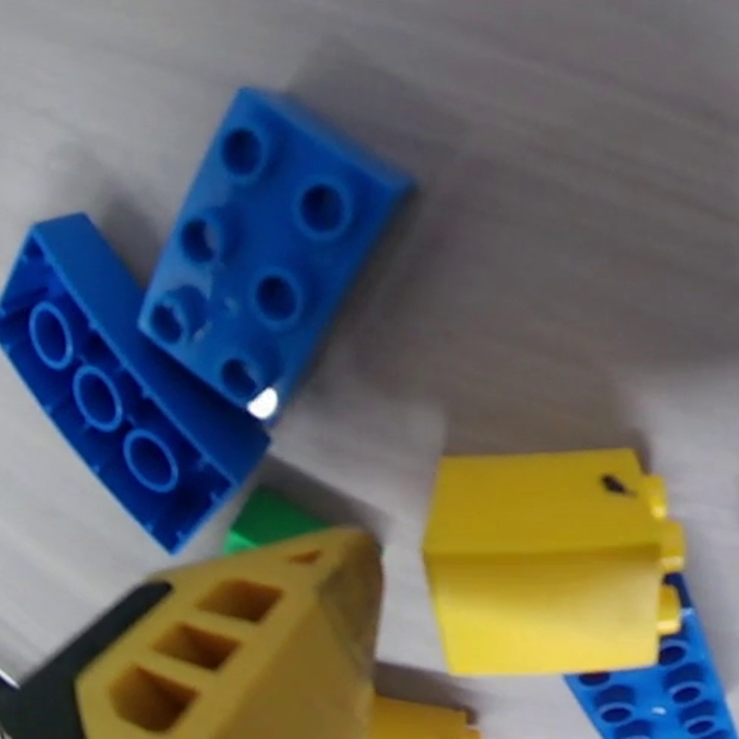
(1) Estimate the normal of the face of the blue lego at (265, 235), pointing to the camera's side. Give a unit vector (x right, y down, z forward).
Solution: x=-0.15, y=0.35, z=-0.92
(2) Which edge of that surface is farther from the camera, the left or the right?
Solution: Left
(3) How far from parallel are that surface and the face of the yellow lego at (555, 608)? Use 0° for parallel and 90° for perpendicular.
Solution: 5°
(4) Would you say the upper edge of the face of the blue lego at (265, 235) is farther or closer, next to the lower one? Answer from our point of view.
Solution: Closer
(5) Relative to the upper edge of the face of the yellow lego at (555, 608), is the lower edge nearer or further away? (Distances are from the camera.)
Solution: Further away
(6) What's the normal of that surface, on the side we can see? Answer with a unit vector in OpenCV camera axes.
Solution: x=-0.23, y=0.34, z=-0.91
